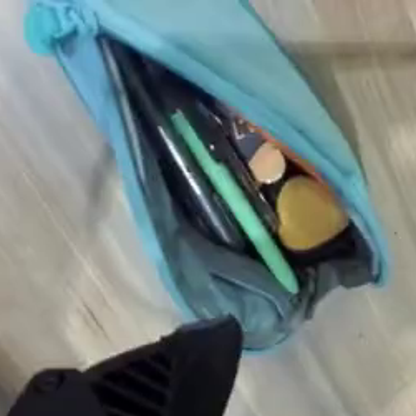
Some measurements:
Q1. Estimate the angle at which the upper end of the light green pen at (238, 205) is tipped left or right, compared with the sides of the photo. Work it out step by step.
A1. Ends: upper (174, 110); lower (297, 292)
Result: 34° left.

